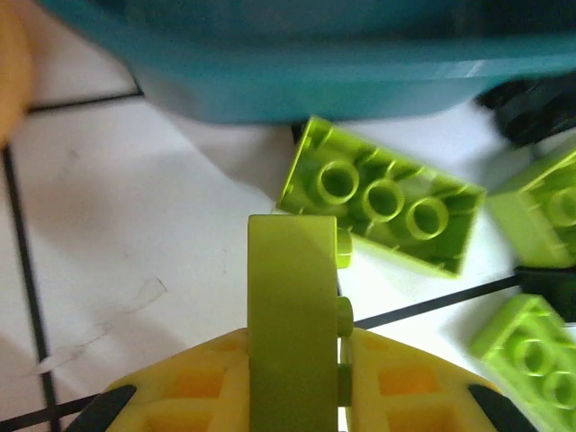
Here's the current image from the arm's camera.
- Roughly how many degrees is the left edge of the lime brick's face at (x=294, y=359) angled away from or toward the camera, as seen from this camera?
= 1° toward
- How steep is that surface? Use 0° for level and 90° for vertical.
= 8°
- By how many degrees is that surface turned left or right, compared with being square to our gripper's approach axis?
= 0°
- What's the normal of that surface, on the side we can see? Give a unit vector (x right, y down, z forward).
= (0.00, -0.09, -1.00)
